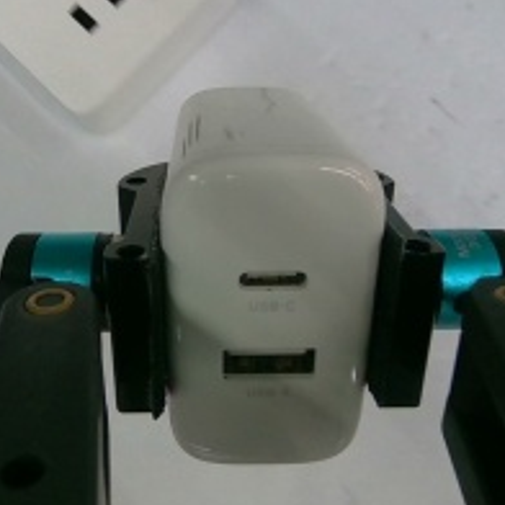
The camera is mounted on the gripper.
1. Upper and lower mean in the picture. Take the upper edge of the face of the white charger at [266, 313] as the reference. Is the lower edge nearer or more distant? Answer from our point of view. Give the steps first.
Normal (right, down, forward): x=0.09, y=0.37, z=-0.92
Result: more distant
